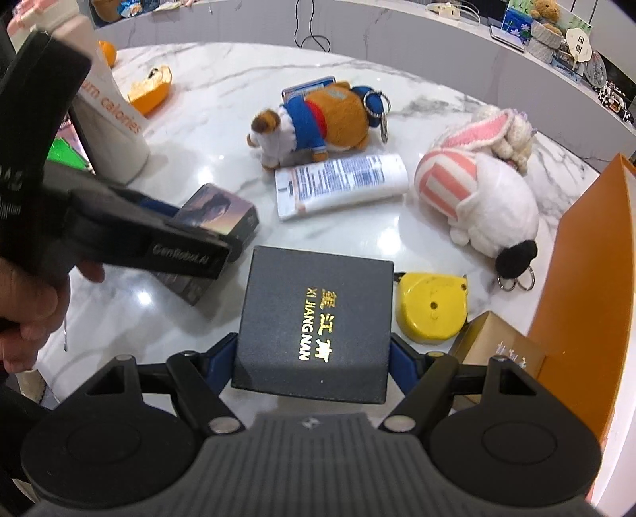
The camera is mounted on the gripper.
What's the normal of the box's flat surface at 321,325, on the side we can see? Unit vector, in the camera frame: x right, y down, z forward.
(0.05, -0.40, -0.91)
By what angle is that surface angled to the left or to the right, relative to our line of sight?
4 degrees to the right
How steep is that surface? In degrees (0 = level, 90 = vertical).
4 degrees
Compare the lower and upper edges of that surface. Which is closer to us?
the lower edge
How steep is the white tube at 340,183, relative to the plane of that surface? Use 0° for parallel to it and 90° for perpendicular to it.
15 degrees
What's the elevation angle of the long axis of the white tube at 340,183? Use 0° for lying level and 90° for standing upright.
12 degrees
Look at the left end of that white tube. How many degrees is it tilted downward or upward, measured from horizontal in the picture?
11 degrees downward
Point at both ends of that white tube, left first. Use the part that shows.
274,198 and 407,172
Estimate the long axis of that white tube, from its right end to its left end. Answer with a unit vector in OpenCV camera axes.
(-0.97, 0.17, 0.16)
